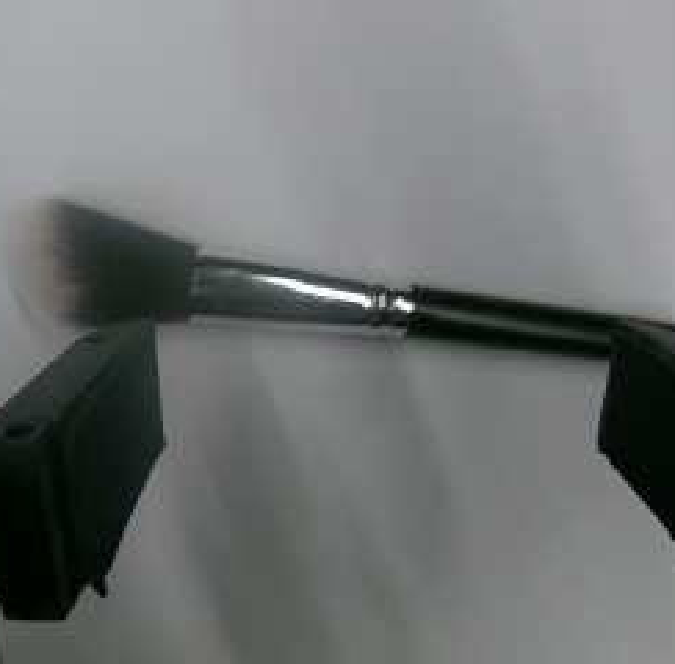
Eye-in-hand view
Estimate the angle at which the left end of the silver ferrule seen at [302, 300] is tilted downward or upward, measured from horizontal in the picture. up by 8°
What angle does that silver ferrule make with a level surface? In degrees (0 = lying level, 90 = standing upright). 2°
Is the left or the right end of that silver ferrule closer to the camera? left
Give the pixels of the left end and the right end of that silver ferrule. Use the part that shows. [191, 285] and [412, 315]
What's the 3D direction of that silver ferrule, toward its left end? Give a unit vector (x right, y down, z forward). [-0.96, -0.12, -0.24]
